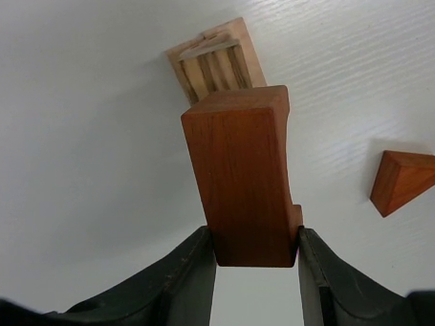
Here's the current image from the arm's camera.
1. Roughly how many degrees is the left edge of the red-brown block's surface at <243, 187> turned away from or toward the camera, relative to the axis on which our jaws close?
Away from the camera by 5°
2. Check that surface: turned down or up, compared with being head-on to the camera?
Down
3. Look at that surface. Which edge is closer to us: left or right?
The right edge
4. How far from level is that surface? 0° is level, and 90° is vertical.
12°
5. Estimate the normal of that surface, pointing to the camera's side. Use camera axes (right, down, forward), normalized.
x=-0.22, y=0.46, z=-0.86
